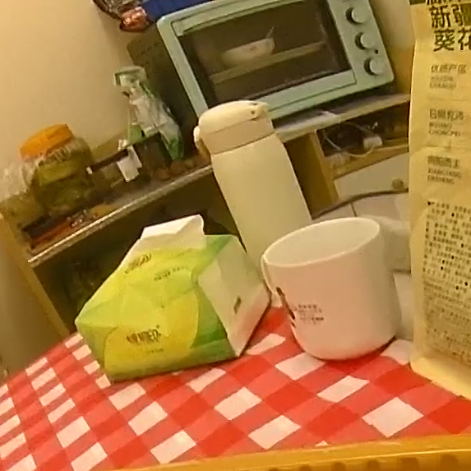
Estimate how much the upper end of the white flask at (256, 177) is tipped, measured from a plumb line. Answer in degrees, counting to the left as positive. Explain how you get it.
Ends: upper (228, 102); lower (283, 253)
Axis, lower to upper (right, down, forward): (-0.34, -0.92, -0.18)
Up: (-0.36, -0.89, -0.27)
Result: -2
